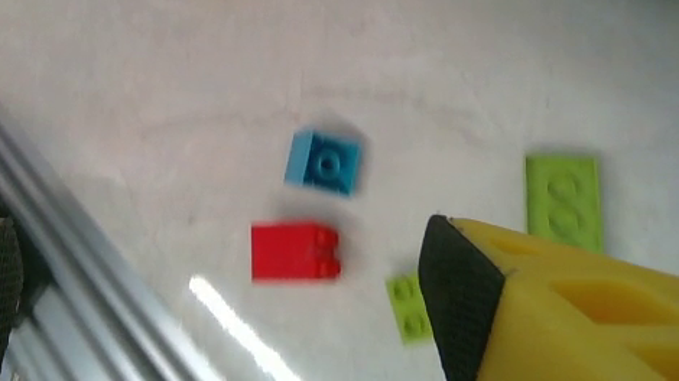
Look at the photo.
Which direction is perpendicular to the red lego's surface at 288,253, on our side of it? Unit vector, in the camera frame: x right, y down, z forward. [-0.29, -0.10, -0.95]
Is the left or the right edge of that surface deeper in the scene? Left
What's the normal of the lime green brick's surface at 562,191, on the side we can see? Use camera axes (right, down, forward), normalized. [-0.30, -0.09, -0.95]
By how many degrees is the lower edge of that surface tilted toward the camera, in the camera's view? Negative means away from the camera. 6
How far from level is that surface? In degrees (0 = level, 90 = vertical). 1 deg
